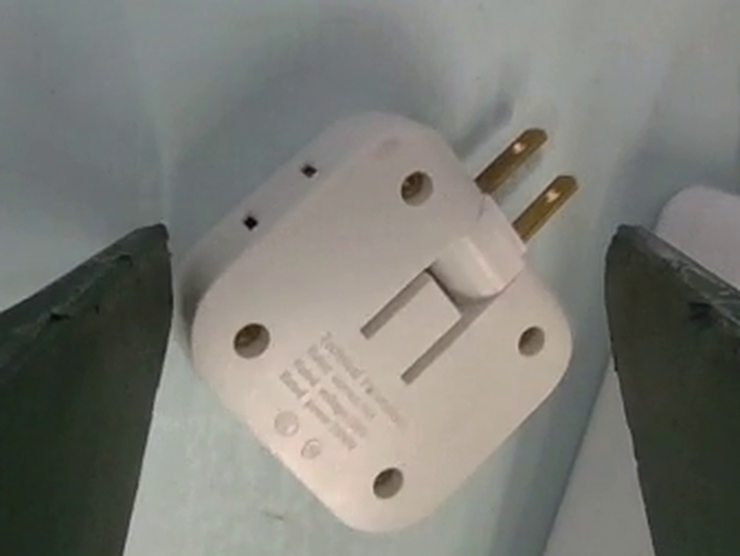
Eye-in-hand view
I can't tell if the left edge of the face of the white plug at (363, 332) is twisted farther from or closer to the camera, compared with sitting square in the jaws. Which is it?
closer to the camera
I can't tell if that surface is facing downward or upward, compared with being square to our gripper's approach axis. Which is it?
upward
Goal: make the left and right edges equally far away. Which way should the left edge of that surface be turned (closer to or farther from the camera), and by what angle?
turn it 23 degrees farther from the camera
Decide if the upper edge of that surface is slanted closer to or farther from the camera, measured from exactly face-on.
closer to the camera
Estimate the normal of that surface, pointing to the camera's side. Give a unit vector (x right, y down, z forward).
[0.37, 0.30, -0.88]
